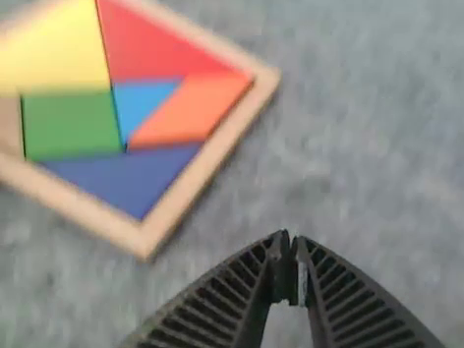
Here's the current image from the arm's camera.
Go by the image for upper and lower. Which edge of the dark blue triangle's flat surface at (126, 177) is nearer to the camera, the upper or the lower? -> lower
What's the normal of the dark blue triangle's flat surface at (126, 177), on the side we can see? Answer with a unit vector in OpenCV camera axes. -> x=0.12, y=-0.47, z=-0.88
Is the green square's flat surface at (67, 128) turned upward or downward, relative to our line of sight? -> up
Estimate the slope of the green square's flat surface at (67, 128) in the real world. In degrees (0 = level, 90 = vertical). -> 0 deg
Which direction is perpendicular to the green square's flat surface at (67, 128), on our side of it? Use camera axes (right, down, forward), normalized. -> x=0.13, y=-0.45, z=-0.88
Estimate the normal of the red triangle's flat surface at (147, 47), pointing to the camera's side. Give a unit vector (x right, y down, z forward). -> x=0.15, y=-0.45, z=-0.88
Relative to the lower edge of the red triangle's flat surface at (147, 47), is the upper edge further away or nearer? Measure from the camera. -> further away
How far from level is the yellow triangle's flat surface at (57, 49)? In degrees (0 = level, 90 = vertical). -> 1 deg
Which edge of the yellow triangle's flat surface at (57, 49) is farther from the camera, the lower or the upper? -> upper
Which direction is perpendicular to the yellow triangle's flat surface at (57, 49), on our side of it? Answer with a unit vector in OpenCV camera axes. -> x=0.12, y=-0.44, z=-0.89
